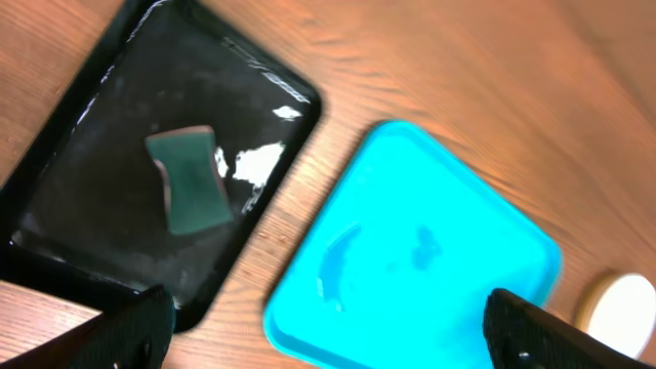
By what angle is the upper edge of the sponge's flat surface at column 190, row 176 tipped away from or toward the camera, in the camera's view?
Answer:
Toward the camera by 4°.
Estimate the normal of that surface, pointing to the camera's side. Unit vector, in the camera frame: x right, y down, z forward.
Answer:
(0.24, 0.10, -0.96)
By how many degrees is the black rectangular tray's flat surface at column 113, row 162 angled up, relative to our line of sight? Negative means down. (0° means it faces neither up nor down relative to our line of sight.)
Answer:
-5
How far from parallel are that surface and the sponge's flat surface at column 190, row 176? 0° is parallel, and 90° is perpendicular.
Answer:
7°.
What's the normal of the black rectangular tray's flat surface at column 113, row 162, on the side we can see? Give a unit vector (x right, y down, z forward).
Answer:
(0.36, 0.13, -0.92)
